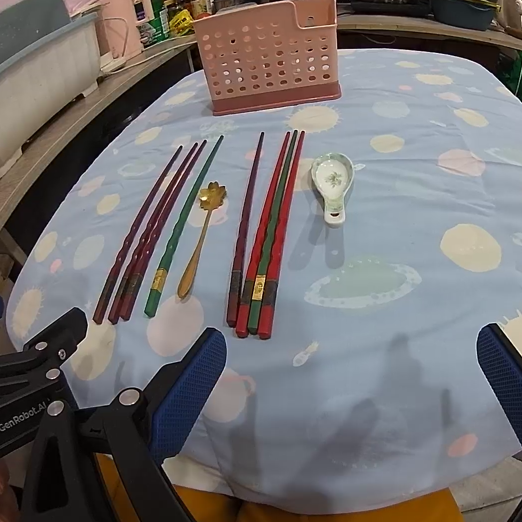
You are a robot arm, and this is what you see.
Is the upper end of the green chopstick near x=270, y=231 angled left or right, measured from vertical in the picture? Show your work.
Ends: upper x=296, y=130; lower x=251, y=334
Result: Right.
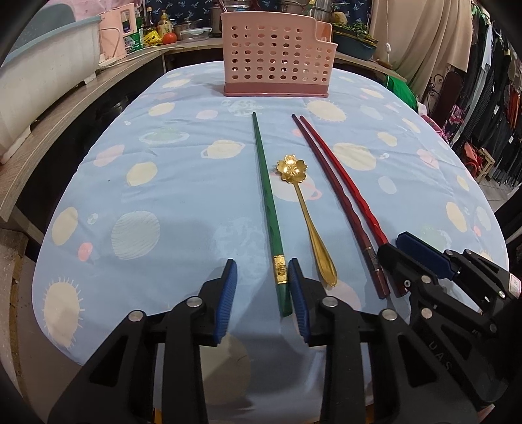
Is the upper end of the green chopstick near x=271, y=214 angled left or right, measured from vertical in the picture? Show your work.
Ends: upper x=253, y=112; lower x=287, y=316
Result: Left.
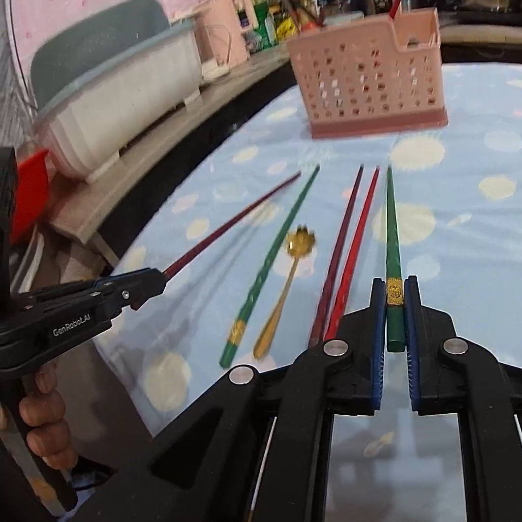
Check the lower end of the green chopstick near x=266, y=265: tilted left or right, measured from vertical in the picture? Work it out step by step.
Ends: lower x=222, y=368; upper x=319, y=165
Result: Left.
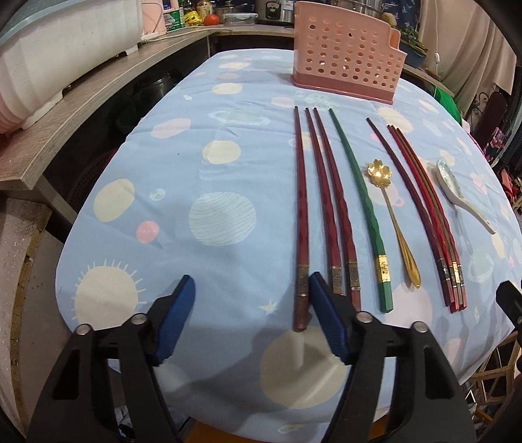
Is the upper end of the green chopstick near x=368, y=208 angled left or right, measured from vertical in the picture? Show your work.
Ends: upper x=329, y=109; lower x=387, y=312
Result: Left.
